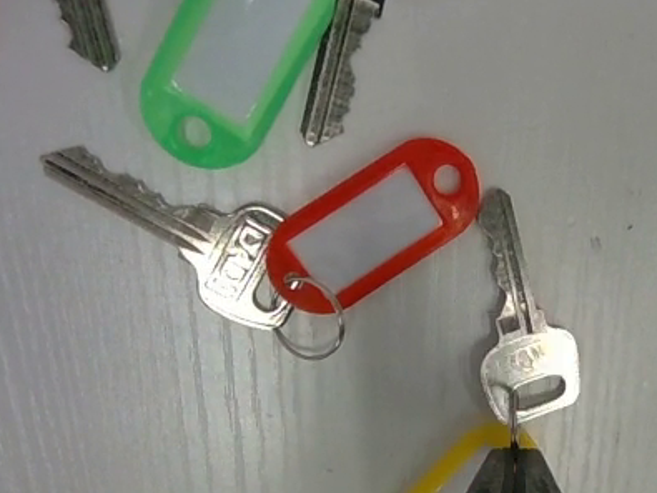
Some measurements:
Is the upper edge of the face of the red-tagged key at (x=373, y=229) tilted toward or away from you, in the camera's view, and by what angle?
Toward me by 4 degrees
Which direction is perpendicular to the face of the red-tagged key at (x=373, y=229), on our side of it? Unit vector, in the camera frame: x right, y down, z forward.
x=-0.04, y=0.10, z=-0.99
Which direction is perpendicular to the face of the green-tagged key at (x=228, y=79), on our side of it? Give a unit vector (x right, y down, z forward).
x=-0.06, y=0.16, z=-0.98
